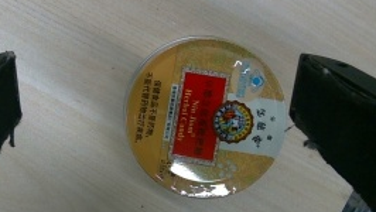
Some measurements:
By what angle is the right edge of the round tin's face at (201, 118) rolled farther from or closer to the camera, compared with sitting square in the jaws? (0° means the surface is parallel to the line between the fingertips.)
0 degrees
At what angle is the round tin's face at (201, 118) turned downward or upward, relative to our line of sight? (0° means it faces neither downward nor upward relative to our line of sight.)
Down by 13 degrees
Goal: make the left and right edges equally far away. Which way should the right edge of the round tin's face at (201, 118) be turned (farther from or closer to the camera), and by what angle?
Turn it closer to the camera by 14 degrees
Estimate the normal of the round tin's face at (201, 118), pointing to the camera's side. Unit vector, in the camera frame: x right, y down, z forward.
x=0.19, y=0.19, z=-0.96
